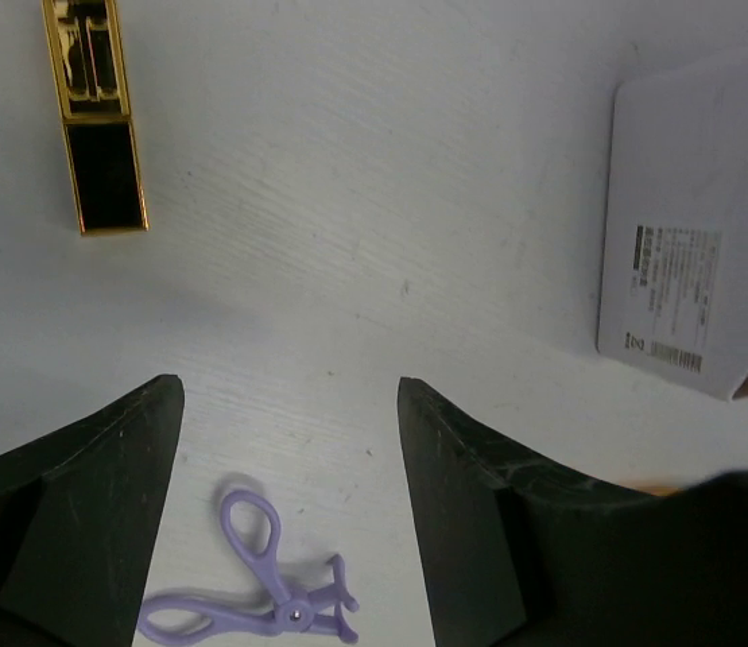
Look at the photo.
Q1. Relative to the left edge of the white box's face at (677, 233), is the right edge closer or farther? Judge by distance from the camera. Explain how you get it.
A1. Normal (right, down, forward): x=-0.92, y=0.13, z=-0.37
Result: closer

